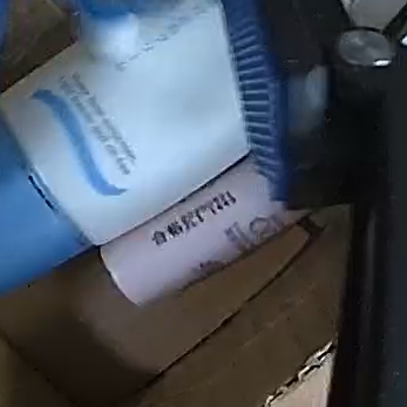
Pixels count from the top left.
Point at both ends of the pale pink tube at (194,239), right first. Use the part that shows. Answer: (272,188) and (114,286)
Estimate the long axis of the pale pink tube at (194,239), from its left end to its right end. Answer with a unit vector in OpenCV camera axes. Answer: x=0.82, y=-0.57, z=-0.09
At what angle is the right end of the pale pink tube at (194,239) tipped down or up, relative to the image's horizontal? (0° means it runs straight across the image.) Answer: 32 degrees up
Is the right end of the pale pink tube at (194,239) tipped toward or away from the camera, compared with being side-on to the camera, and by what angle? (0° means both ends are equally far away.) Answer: 7 degrees toward the camera
